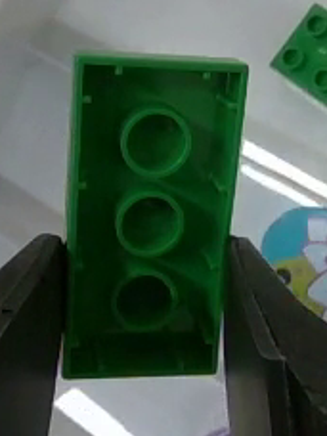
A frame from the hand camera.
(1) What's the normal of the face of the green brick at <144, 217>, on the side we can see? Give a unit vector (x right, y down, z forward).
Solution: x=0.20, y=0.26, z=-0.94
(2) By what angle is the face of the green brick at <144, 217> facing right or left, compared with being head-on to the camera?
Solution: right by 11°
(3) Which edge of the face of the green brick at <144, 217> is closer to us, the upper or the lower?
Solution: upper
